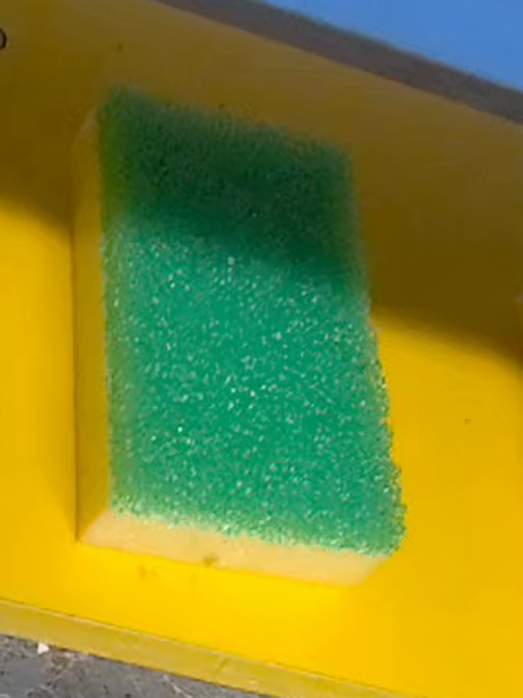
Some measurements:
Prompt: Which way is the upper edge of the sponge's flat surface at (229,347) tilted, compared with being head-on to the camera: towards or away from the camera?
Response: away from the camera

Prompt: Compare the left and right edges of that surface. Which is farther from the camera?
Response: the right edge

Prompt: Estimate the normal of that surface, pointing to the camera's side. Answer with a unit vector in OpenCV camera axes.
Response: [0.48, -0.62, -0.62]

